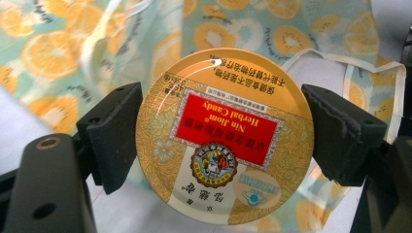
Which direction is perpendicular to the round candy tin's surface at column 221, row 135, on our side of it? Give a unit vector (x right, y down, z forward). [-0.02, 0.00, -1.00]
